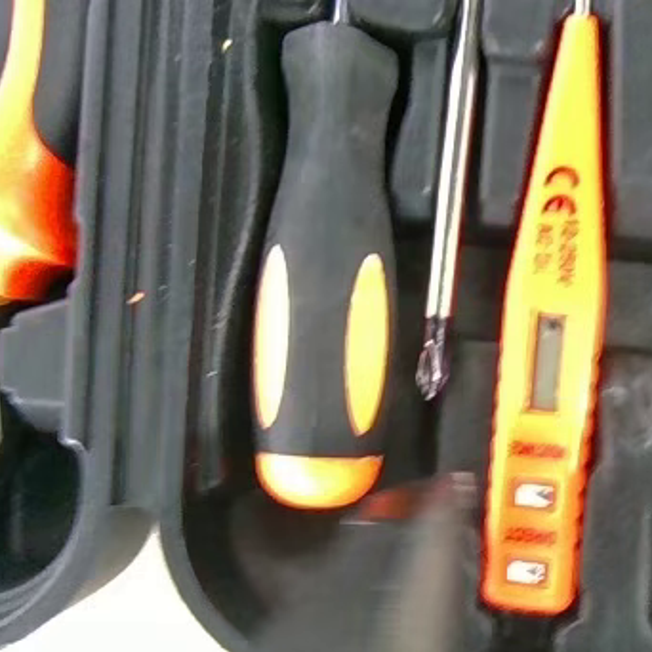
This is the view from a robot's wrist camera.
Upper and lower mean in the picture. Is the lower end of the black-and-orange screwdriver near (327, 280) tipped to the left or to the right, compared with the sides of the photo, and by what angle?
left by 4°
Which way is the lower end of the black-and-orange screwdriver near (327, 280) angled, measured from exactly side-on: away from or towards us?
towards
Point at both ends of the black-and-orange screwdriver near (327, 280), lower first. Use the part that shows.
(312, 510) and (344, 23)
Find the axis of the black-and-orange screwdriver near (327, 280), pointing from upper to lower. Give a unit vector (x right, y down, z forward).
x=-0.08, y=0.98, z=-0.18
